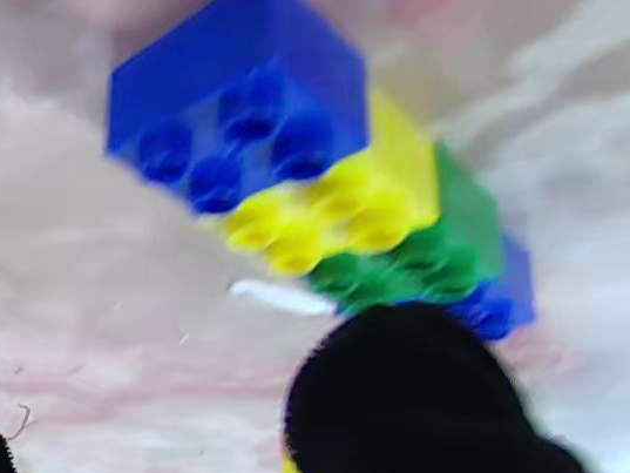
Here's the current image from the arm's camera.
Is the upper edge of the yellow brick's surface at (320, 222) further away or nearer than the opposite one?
Nearer
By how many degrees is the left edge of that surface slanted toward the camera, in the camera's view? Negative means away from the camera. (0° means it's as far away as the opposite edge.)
4
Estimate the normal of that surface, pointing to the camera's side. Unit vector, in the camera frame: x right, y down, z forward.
(0.04, 0.84, -0.55)
